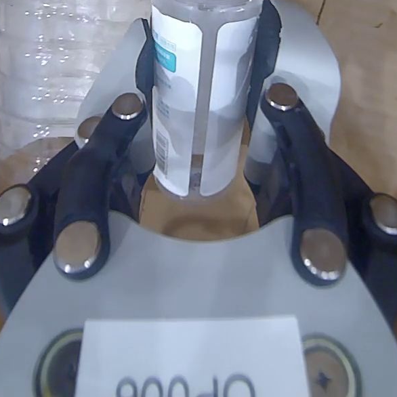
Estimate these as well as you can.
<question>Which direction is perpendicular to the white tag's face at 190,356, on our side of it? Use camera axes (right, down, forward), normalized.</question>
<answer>x=-0.03, y=-0.46, z=-0.89</answer>
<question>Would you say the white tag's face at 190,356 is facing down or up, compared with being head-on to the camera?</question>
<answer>up</answer>
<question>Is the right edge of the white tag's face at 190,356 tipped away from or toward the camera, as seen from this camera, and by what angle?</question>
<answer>toward by 3 degrees</answer>
